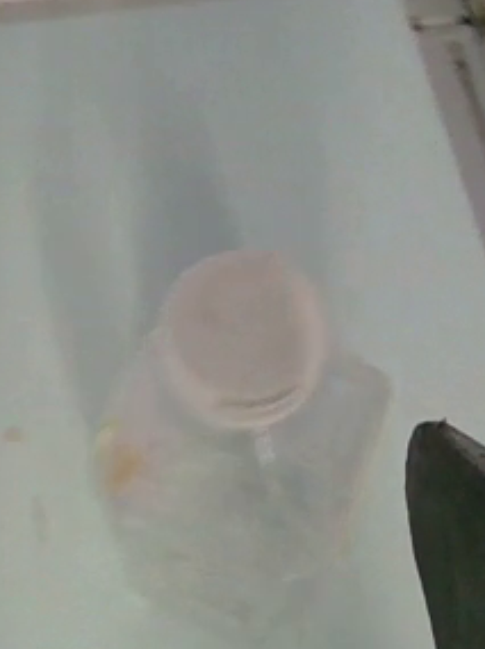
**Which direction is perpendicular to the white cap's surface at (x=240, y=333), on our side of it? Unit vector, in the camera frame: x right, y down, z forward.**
x=0.08, y=-0.26, z=-0.96

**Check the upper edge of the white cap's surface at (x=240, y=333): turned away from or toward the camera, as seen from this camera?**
away

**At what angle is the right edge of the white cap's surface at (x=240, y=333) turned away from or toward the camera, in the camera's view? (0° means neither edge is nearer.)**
away by 4°

